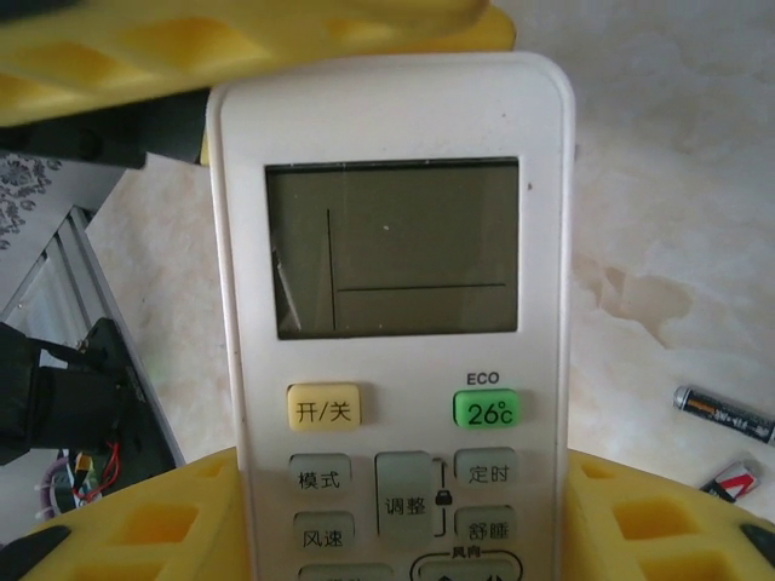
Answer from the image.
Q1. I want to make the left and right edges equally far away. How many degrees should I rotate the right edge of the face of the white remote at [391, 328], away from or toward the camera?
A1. turn it away from the camera by 1°

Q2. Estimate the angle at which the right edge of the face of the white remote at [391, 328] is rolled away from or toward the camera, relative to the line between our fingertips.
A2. toward the camera by 1°

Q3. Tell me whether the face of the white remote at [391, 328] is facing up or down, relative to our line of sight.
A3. down

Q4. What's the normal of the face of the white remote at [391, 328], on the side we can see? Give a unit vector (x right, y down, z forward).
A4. (-0.02, 0.13, -0.99)

